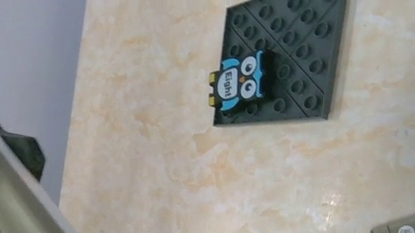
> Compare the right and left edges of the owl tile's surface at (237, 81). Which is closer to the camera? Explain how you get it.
Normal (right, down, forward): [-0.66, -0.19, -0.73]
Result: Right.
